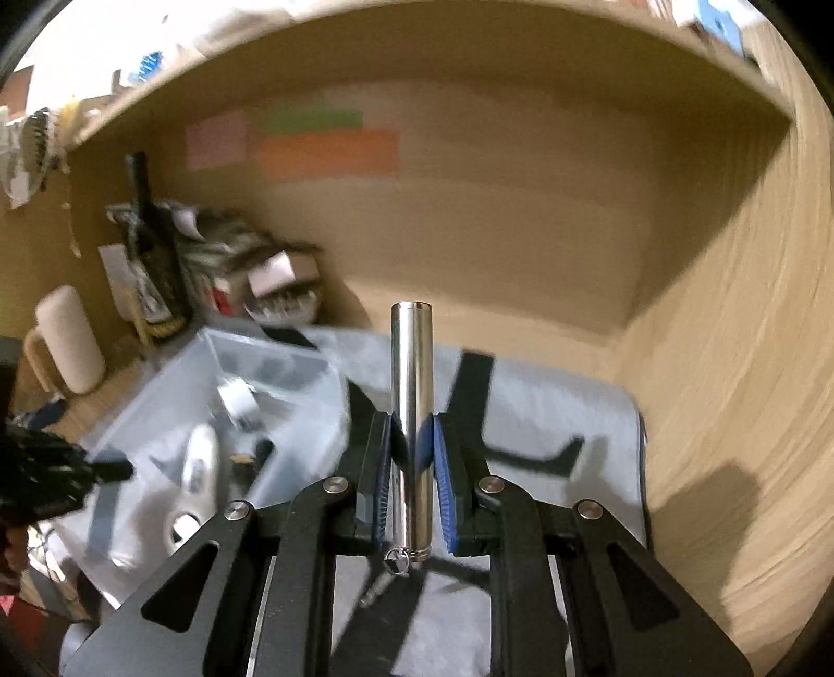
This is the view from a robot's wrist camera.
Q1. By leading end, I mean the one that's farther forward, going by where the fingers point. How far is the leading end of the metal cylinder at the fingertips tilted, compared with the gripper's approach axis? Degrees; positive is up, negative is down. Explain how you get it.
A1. Ends: upper [413, 301]; lower [410, 562]
Axis, lower to upper (right, down, forward): x=0.01, y=-0.99, z=0.17
Fingers: x=-0.02, y=-0.24, z=0.97
Result: 67

